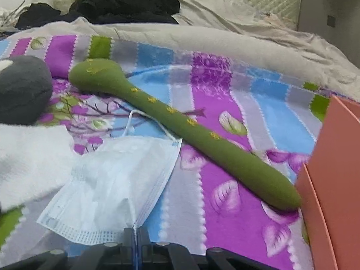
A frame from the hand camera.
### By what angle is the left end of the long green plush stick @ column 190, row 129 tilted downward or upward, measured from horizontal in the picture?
up by 34 deg

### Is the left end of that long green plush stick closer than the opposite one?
nope

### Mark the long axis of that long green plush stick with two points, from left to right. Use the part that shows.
column 76, row 60 and column 296, row 210

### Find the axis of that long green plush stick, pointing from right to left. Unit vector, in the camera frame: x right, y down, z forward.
[-0.69, -0.48, 0.54]

